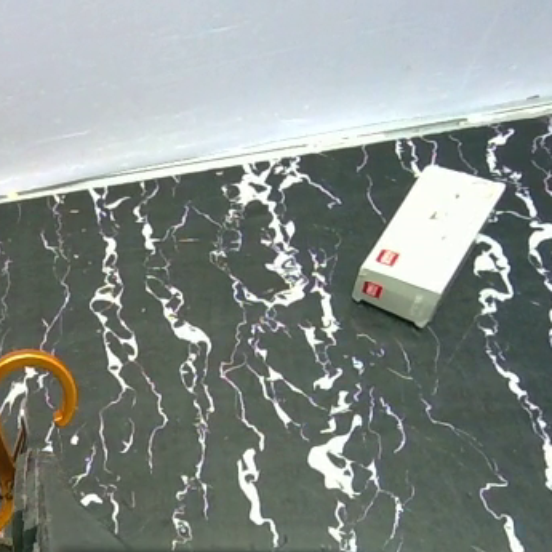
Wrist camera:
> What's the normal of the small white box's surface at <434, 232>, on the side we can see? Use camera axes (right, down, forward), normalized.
x=0.05, y=-0.64, z=-0.77
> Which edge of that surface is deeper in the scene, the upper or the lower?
upper
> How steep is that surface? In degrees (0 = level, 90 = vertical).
1°
